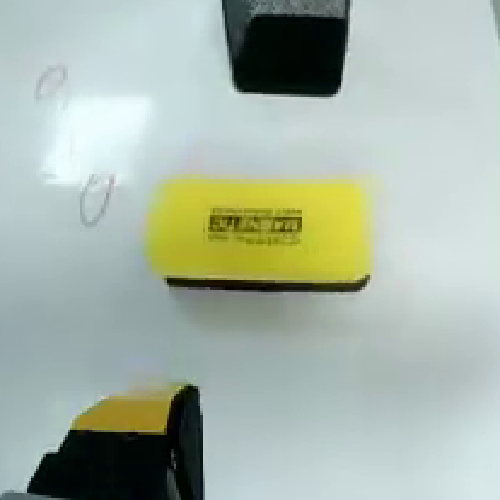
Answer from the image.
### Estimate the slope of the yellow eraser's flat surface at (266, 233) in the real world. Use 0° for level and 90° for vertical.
3°

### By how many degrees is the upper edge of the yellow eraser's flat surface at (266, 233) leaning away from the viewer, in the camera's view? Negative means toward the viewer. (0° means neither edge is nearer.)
26

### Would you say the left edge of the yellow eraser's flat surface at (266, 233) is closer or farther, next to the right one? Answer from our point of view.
Farther

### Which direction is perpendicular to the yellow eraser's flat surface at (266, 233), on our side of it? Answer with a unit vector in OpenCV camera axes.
(-0.20, -0.40, -0.90)

